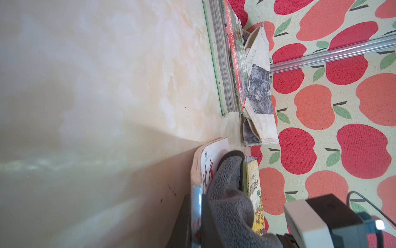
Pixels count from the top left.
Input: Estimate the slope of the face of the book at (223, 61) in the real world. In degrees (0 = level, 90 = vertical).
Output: 83°
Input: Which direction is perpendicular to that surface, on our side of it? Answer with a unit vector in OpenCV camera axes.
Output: x=-0.25, y=0.36, z=-0.90
